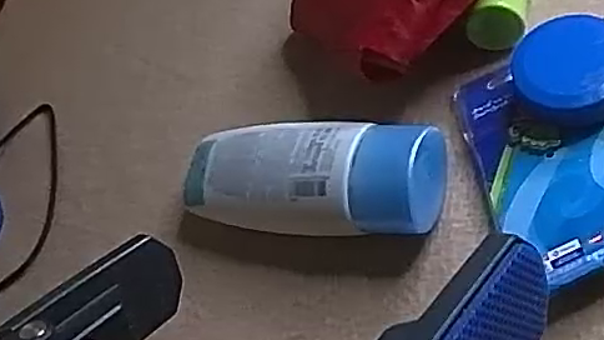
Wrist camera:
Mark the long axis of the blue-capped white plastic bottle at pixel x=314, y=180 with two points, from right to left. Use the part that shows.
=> x=448, y=177 and x=182, y=180
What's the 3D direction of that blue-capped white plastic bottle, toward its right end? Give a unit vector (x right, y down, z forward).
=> (0.76, -0.03, -0.65)
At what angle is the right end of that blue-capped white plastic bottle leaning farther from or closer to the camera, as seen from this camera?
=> closer by 41°
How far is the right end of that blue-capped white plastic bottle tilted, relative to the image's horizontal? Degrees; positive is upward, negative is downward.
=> 0
